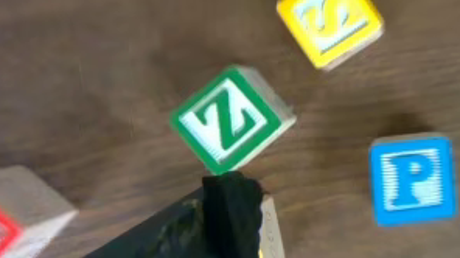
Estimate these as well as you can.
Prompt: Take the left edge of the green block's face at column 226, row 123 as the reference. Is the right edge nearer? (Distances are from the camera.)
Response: yes

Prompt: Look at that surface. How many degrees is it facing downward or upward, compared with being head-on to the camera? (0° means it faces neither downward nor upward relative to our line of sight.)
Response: upward by 2 deg

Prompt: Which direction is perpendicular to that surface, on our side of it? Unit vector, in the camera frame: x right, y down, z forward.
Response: (-0.31, -0.02, -0.95)

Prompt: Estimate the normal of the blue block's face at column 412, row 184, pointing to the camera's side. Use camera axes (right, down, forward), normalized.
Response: (-0.33, 0.04, -0.94)

